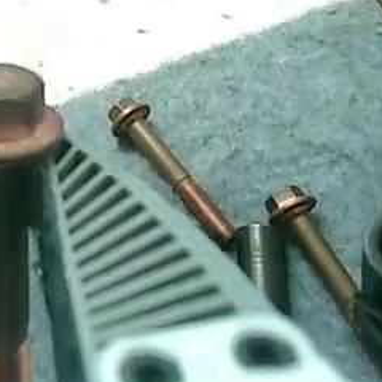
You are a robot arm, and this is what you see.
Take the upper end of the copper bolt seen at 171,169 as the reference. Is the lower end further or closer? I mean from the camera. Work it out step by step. Ends: lower 231,240; upper 115,103
Axis, upper to lower (right, down, forward): (0.62, 0.74, -0.27)
Result: closer
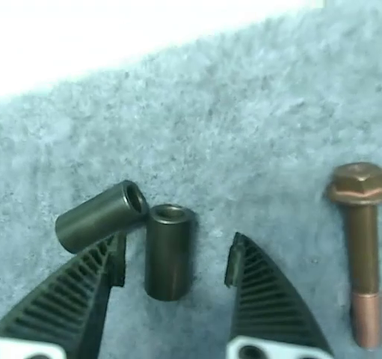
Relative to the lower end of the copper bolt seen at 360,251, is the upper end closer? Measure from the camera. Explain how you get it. Ends: upper 353,162; lower 365,348
Axis, lower to upper (right, down, forward): (-0.22, -0.91, -0.35)
Result: yep
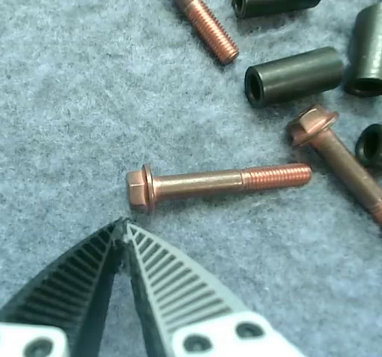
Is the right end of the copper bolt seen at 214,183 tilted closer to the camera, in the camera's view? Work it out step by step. Ends: right 312,174; left 127,191
Axis, left to right (right, down, forward): (0.96, -0.09, 0.25)
Result: nope
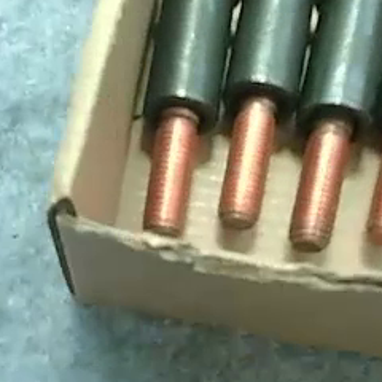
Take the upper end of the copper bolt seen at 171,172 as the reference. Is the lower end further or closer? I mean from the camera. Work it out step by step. Ends: lower 161,235; upper 182,107
Axis, upper to lower (right, down, forward): (-0.14, 0.90, -0.41)
Result: closer
